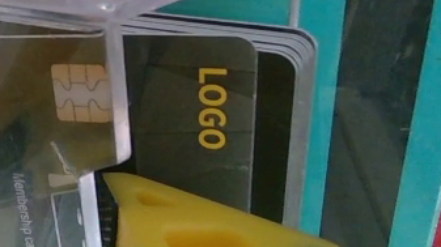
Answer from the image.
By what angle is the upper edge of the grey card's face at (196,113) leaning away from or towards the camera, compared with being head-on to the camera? 30° towards
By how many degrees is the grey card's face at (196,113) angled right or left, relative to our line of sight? 1° right
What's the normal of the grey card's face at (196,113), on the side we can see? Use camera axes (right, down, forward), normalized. [0.04, 0.51, -0.86]
